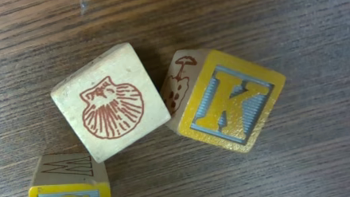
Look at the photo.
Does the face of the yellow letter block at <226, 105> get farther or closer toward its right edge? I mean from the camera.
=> farther
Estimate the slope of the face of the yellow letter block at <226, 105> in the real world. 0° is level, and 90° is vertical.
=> 1 degree
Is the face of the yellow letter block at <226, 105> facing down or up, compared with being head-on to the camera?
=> down
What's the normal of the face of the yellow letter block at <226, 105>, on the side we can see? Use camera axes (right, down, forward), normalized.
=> x=0.35, y=0.17, z=-0.92
